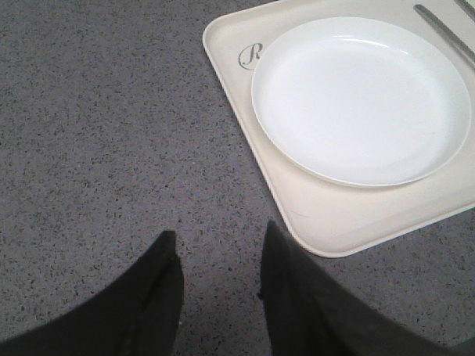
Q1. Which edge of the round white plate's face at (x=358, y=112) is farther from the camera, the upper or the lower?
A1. Upper.

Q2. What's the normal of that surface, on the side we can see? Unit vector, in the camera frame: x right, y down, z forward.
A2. x=0.00, y=-0.46, z=-0.89

